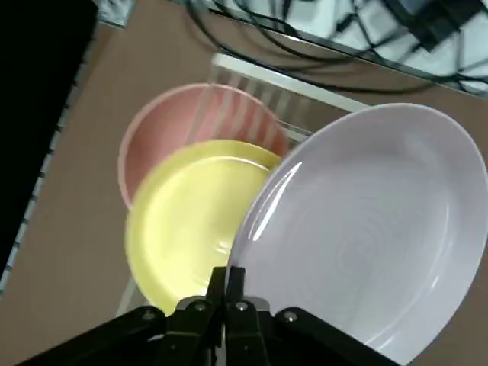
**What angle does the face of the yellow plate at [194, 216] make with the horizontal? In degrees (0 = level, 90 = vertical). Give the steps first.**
Normal (right, down, forward): [0.00, -0.05, -1.00]
Up: [-0.05, -0.07, -1.00]
Result: 3 degrees

